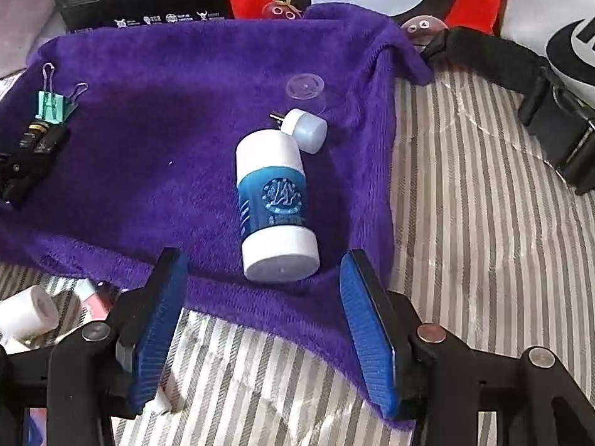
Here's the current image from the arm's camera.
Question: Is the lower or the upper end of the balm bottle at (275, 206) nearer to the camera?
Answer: Lower

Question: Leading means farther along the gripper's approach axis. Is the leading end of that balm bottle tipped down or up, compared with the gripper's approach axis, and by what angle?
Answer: 37° up

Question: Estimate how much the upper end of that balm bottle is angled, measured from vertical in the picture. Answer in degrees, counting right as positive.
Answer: -8

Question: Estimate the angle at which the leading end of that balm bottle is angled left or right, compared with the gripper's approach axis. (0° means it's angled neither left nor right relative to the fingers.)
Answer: 7° left

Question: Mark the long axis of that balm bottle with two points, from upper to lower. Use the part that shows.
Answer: (265, 129) and (285, 282)

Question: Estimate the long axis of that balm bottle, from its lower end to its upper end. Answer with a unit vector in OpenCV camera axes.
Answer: [-0.15, -0.87, 0.47]

